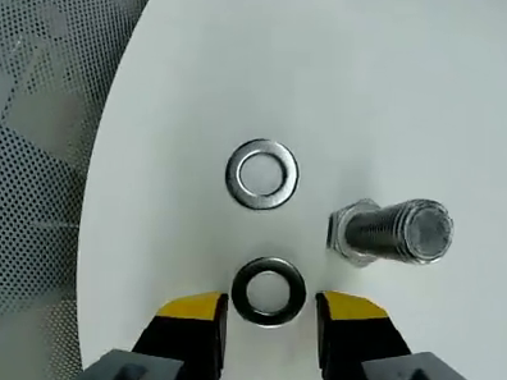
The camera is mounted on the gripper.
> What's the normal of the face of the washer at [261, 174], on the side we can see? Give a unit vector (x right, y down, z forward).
x=-0.06, y=-0.16, z=-0.99
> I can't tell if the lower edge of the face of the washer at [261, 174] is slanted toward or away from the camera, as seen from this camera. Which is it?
toward
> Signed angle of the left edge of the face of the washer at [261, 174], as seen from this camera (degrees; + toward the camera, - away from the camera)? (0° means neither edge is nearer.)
-2
